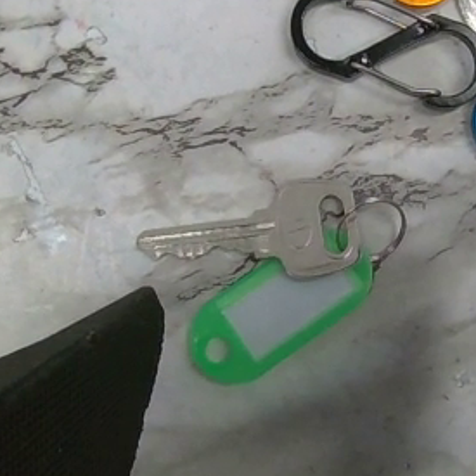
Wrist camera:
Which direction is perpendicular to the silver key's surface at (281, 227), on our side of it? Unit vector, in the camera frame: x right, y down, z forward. x=-0.08, y=-0.13, z=-0.99
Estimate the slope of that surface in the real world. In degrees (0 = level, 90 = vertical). 8 deg
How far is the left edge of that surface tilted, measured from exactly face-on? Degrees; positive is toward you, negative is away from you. -1
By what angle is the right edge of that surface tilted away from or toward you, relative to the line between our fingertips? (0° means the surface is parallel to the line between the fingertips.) away from me by 6 deg
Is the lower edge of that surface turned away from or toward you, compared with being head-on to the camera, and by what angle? toward me by 8 deg
